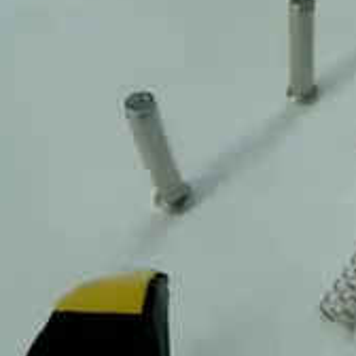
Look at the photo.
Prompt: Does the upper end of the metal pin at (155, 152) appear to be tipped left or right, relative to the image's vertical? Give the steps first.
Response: Ends: upper (134, 92); lower (179, 211)
Result: Left

